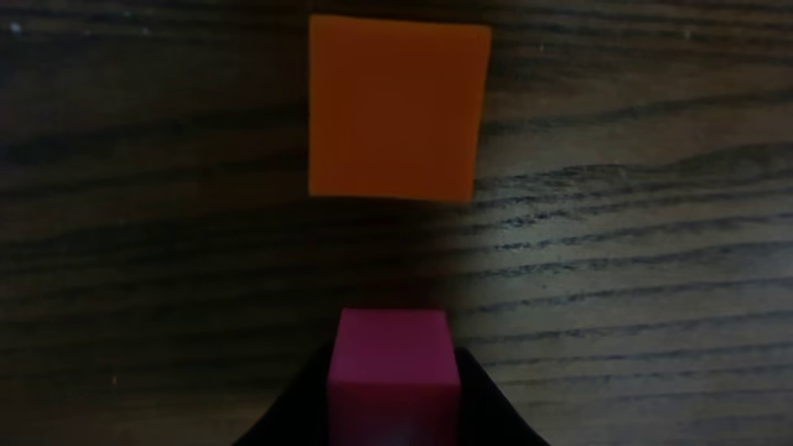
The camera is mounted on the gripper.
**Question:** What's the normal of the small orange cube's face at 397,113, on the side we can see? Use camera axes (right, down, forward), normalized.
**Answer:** [0.07, 0.33, -0.94]

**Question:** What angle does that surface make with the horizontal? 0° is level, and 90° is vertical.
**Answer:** 2°

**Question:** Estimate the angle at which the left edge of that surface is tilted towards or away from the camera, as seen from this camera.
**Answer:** towards the camera by 4°

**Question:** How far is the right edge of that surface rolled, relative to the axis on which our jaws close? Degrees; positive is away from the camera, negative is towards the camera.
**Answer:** 6

